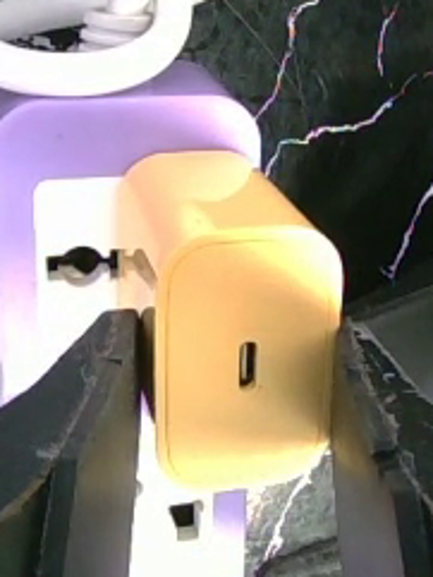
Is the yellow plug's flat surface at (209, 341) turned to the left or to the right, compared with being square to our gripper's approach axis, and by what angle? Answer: 18 degrees to the right
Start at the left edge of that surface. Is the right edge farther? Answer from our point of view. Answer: yes
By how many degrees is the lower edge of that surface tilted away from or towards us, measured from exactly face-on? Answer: 23 degrees away from us
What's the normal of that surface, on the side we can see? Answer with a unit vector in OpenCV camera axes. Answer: [0.22, 0.33, -0.92]
